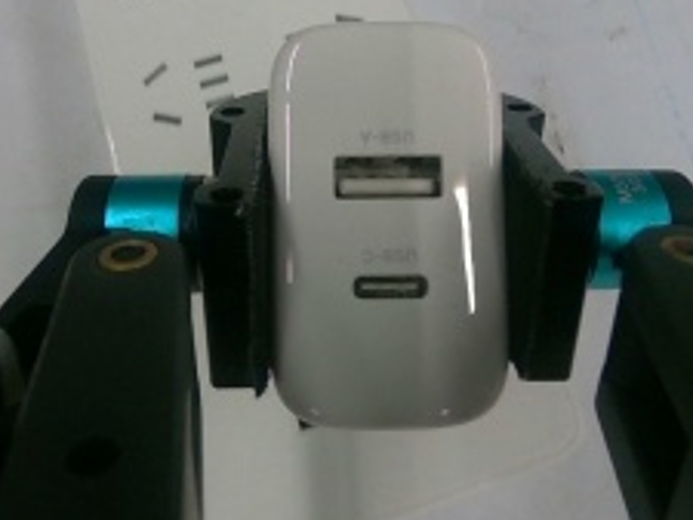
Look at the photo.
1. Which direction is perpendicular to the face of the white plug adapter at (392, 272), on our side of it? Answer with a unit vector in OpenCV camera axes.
[0.02, 0.05, -1.00]
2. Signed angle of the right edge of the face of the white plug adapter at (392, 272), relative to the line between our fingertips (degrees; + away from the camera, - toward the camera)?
-2
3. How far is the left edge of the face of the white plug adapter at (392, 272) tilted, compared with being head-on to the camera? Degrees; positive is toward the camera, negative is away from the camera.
5
